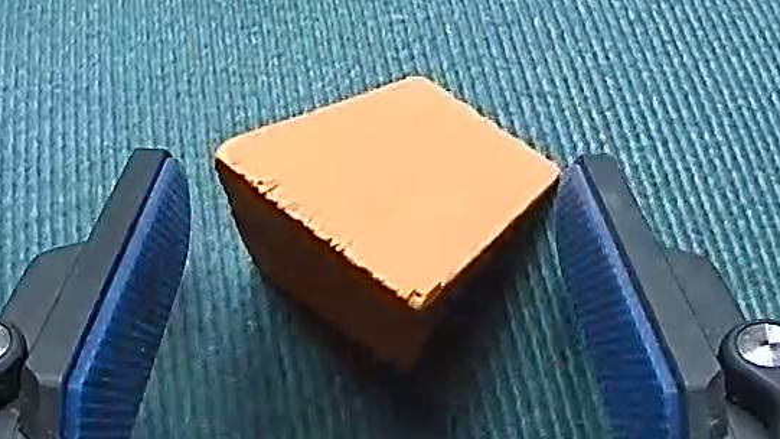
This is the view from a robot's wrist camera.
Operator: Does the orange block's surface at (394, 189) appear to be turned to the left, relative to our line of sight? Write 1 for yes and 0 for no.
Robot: 0
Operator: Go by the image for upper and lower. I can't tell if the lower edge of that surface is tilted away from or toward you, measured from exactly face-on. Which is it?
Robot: Toward.
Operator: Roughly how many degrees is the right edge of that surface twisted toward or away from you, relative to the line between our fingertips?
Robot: 14° away.
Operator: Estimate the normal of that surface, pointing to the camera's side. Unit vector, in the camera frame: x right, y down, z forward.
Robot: (0.27, -0.69, -0.67)
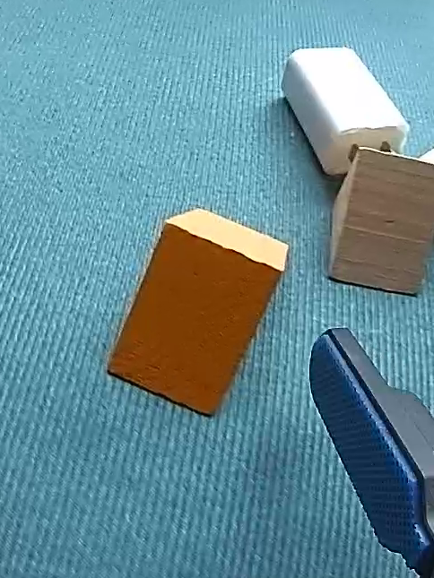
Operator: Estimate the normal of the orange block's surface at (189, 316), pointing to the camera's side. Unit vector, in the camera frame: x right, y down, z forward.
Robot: (-0.12, 0.21, -0.97)
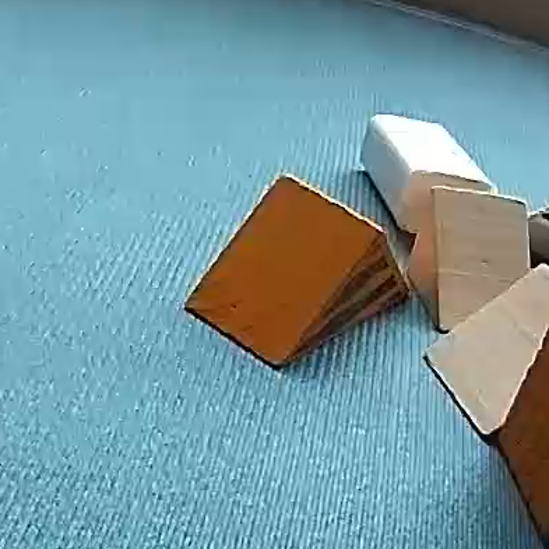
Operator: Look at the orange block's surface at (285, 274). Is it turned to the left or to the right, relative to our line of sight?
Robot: Left.
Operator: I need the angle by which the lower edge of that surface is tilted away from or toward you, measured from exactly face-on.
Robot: 22° toward.
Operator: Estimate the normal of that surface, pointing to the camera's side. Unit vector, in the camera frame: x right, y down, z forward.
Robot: (-0.27, -0.36, -0.89)
